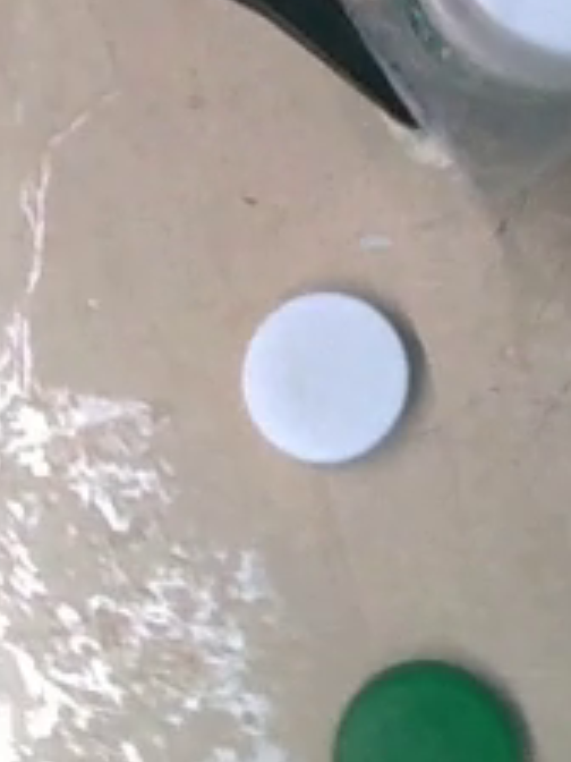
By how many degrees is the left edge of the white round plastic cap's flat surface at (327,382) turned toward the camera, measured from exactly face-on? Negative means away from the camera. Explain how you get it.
Normal (right, down, forward): (-0.07, -0.07, -1.00)
Result: -2
